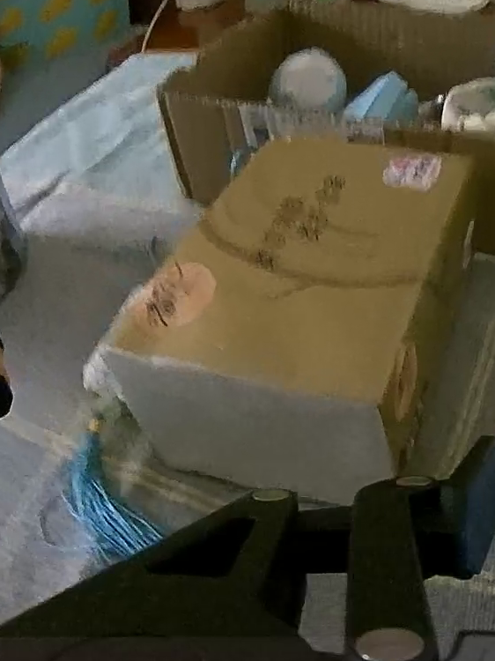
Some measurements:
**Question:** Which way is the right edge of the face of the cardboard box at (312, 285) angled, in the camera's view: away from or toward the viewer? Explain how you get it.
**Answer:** Normal (right, down, forward): [-0.22, -0.70, -0.68]
Result: Toward.

